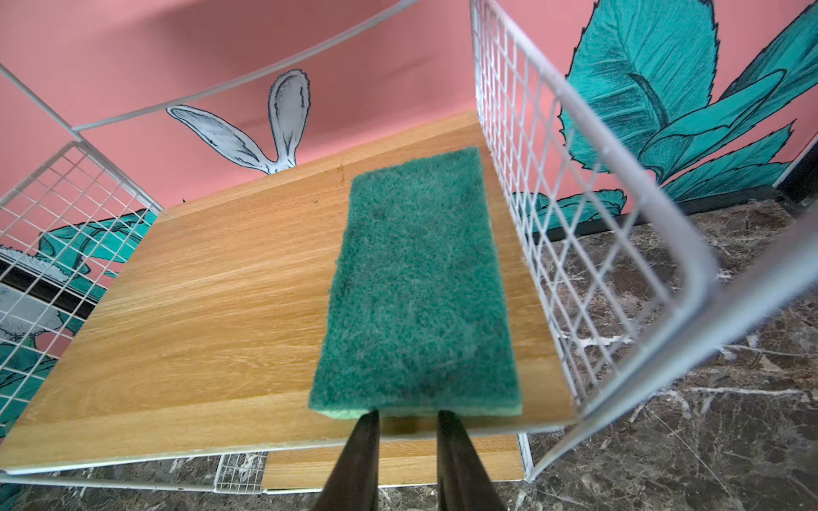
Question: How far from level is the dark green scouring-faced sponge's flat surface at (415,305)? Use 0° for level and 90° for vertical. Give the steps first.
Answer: Normal (right, down, forward): (-0.26, -0.60, -0.75)
Up: (-0.28, -0.60, -0.75)
Result: 1°

